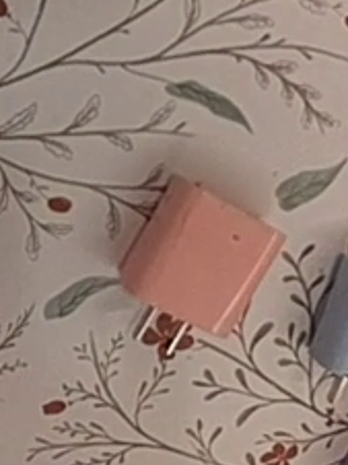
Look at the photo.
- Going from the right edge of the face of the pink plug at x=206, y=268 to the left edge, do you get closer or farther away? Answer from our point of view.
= closer
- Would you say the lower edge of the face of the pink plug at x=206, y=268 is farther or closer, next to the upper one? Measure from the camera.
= farther
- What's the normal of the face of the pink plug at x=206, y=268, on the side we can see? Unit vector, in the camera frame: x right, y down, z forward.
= [0.19, 0.21, -0.96]
